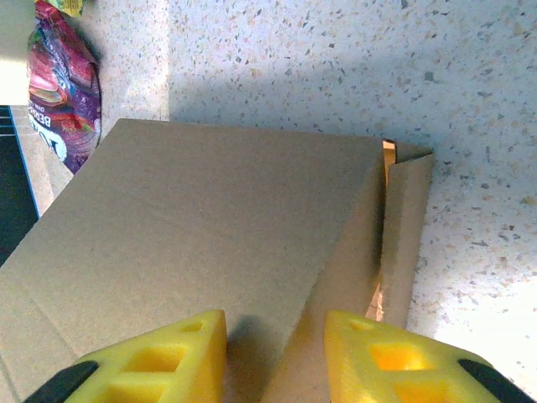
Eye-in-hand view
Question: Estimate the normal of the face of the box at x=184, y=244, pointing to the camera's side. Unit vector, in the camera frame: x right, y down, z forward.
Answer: [-0.48, -0.51, -0.72]

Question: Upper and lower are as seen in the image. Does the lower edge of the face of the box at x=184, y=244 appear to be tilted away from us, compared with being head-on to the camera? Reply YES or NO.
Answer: NO

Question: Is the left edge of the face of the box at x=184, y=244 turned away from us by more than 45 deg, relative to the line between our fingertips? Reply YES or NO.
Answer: NO

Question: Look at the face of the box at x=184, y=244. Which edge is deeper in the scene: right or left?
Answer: the left edge

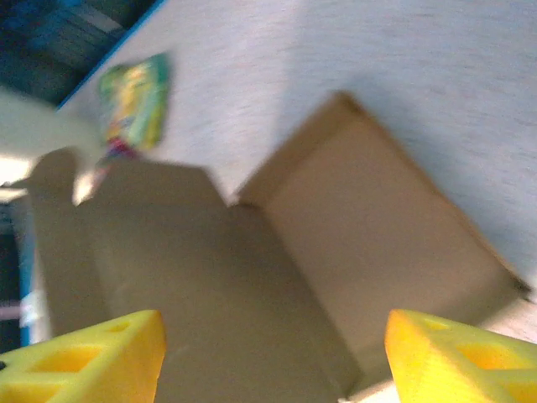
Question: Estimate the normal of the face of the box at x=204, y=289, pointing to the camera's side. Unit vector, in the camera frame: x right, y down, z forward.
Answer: [0.60, -0.64, -0.47]

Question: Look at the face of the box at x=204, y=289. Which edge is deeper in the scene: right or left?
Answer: the right edge

